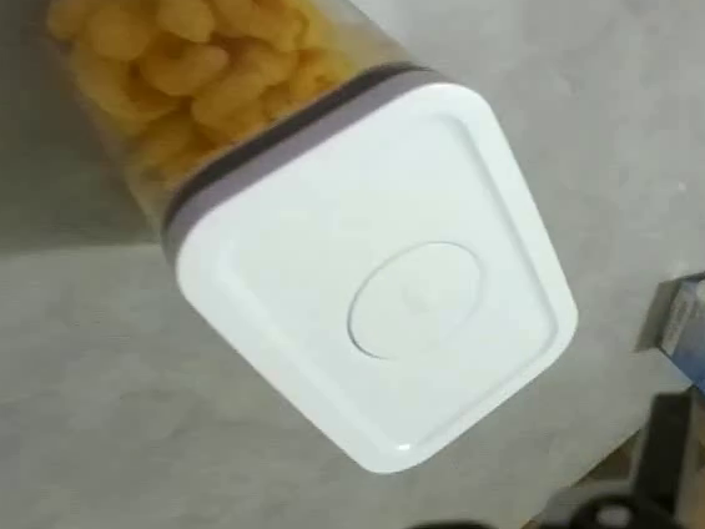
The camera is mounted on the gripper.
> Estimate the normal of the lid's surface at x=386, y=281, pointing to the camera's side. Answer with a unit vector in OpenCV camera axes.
[0.42, 0.55, -0.72]
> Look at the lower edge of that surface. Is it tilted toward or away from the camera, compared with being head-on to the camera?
Away
